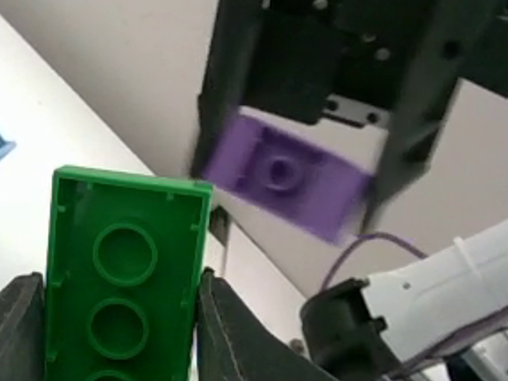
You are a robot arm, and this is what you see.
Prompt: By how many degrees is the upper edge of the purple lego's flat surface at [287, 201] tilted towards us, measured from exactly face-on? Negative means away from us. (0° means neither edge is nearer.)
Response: 5

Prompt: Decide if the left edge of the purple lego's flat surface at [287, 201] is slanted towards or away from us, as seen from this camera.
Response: away

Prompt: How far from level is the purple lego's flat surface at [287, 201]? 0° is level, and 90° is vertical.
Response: 84 degrees

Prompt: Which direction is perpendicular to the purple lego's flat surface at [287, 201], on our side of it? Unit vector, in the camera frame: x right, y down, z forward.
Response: [-0.18, 0.07, -0.98]

